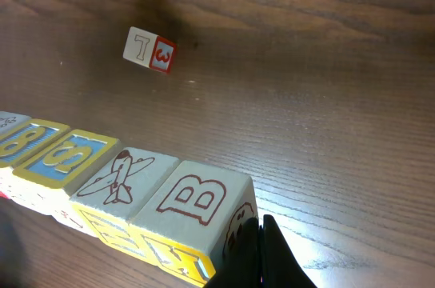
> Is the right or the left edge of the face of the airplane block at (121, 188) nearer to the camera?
right
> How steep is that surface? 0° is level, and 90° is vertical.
53°
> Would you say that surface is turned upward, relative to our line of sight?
yes
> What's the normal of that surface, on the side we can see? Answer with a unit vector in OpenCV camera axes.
x=-0.17, y=-0.74, z=-0.65
